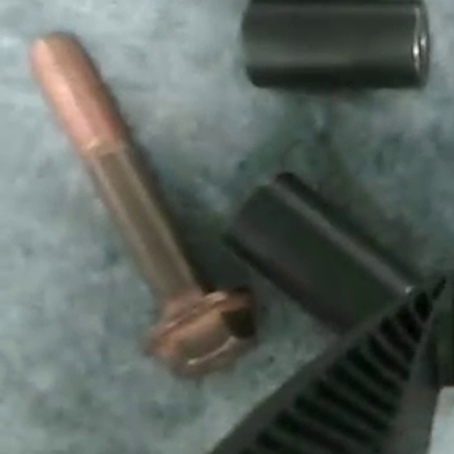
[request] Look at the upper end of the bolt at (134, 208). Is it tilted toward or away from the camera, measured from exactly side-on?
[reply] away
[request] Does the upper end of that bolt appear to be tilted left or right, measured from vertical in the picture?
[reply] left
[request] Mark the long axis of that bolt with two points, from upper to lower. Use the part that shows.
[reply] (47, 35) and (216, 369)
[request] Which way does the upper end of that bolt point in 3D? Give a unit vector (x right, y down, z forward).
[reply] [-0.42, -0.82, 0.37]
